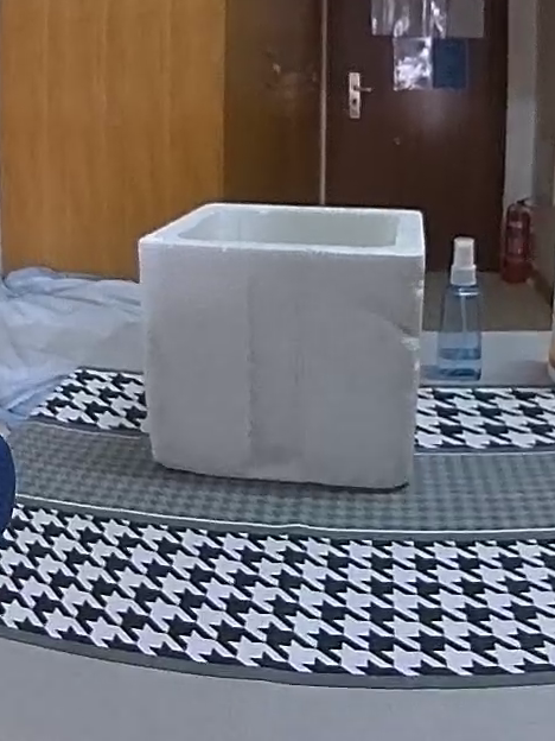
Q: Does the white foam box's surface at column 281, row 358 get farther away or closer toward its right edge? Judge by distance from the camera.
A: closer
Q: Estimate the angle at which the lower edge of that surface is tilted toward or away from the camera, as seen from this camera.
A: away by 21 degrees
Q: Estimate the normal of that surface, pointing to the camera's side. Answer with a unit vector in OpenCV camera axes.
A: [-0.17, 0.36, -0.92]
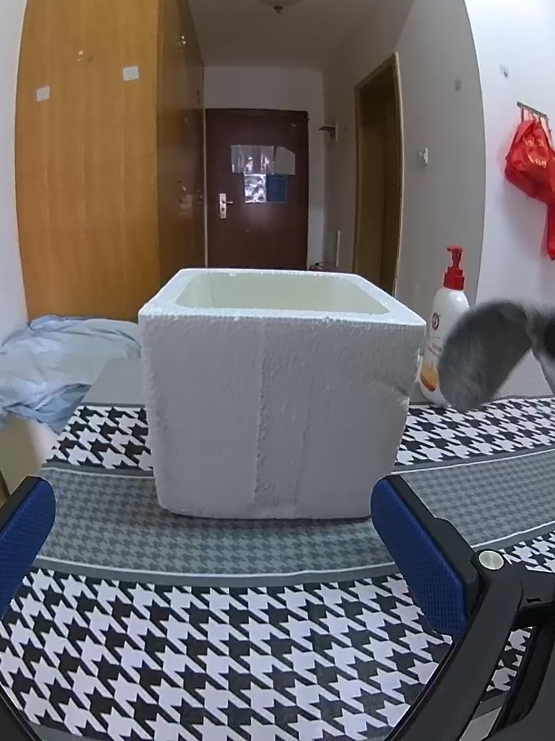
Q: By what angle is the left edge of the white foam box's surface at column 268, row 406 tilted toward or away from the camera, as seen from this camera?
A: toward by 4 degrees
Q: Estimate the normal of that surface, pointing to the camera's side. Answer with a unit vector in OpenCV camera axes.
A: [0.08, 0.41, -0.91]
